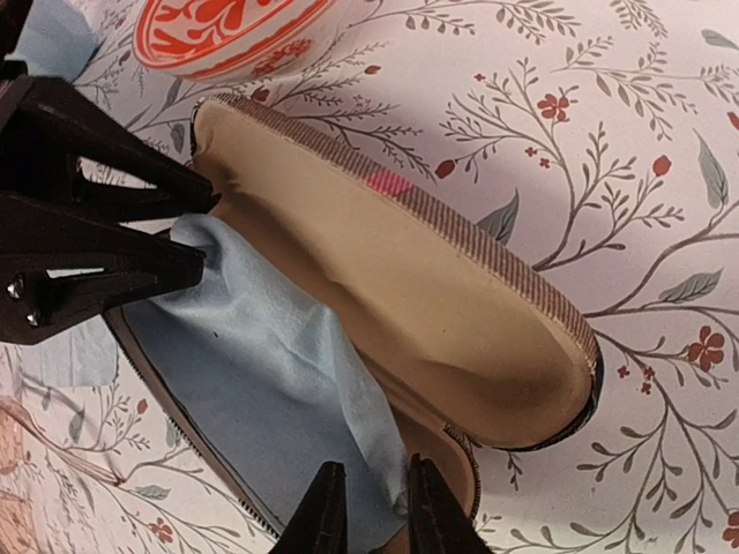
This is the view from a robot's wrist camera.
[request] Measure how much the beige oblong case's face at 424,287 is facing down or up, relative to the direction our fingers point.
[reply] 10° down
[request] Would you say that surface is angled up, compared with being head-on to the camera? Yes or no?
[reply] No
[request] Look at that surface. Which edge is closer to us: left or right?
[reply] Right
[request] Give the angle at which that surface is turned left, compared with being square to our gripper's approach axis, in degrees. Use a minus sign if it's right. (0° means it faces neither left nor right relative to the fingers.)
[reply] 41
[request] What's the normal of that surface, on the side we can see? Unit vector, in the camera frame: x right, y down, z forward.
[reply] x=-0.65, y=0.46, z=-0.61
